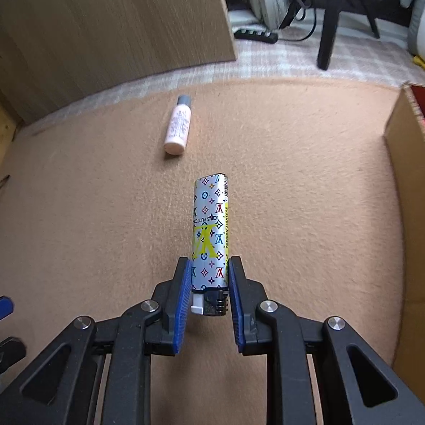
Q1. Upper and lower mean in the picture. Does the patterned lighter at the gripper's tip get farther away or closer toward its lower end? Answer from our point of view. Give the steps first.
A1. Ends: lower (208, 316); upper (211, 173)
Axis, upper to lower (right, down, forward): [-0.01, 0.92, -0.39]
Result: Closer.

